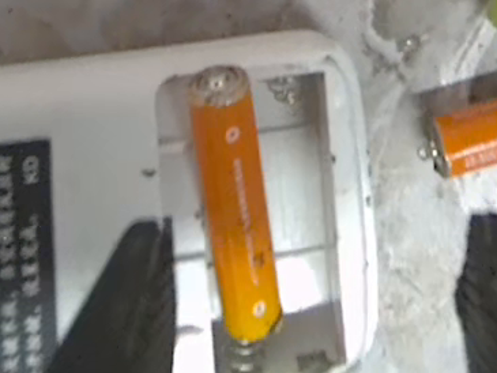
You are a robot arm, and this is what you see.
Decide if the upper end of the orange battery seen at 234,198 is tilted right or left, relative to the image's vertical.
left
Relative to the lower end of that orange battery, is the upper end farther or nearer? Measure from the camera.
nearer
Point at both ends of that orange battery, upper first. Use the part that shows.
215,66 and 255,342
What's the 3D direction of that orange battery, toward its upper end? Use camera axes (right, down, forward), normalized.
[-0.16, -0.87, -0.46]
